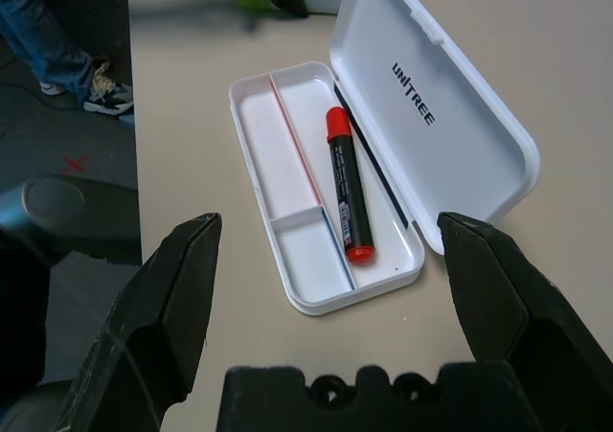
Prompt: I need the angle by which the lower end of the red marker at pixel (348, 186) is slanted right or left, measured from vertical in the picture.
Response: 10° right

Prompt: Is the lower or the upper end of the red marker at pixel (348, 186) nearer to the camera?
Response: lower

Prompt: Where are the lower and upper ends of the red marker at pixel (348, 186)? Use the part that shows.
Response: (362, 264) and (334, 107)

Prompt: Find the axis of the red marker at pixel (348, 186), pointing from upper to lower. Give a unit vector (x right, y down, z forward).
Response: x=0.09, y=0.87, z=-0.49

